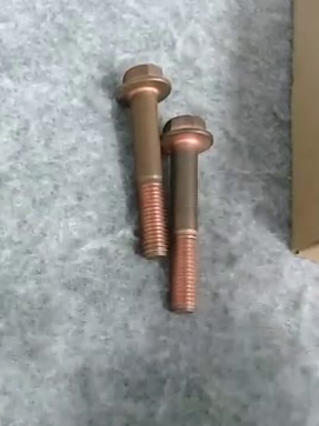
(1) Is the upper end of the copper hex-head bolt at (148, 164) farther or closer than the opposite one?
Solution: farther
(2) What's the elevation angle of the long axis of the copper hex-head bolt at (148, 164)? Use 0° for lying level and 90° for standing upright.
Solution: 4°
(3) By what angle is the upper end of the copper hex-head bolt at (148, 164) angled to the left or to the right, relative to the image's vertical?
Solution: to the left by 5°
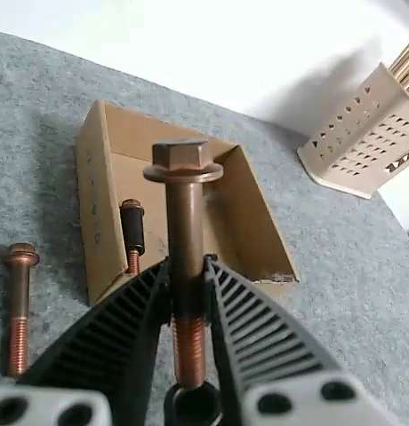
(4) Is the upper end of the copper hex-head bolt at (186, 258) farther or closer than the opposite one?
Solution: closer
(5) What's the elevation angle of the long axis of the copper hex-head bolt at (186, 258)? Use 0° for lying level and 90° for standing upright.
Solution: 49°
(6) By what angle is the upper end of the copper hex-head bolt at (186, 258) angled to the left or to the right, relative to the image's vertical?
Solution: to the left by 2°
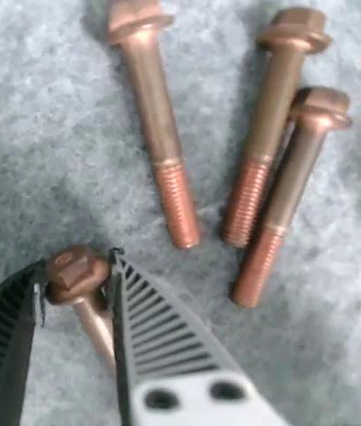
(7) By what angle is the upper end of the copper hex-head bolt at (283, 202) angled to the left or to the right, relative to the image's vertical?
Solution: to the right by 22°
